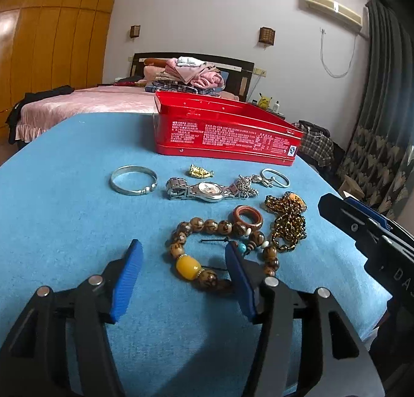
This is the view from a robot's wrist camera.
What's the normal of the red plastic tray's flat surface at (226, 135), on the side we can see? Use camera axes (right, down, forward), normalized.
(0.27, 0.59, -0.76)
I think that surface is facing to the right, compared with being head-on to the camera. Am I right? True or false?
true
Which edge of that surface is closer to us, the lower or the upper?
upper
